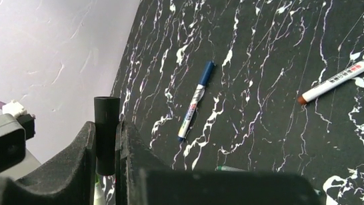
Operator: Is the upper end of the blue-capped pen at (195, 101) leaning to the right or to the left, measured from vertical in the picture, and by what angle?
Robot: right by 22°
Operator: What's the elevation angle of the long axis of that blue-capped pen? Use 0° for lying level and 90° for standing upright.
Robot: 0°
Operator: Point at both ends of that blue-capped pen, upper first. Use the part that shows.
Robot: (211, 61) and (179, 140)
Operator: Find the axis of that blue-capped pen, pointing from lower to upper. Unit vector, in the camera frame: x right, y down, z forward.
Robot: (0.37, -0.93, -0.01)
